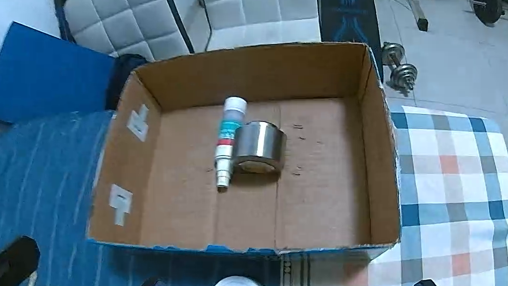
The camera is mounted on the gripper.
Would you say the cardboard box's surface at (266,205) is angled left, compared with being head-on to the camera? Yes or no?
yes
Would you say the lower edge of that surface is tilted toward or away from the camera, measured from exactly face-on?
toward
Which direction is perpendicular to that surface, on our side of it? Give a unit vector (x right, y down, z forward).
x=-0.20, y=-0.47, z=-0.86
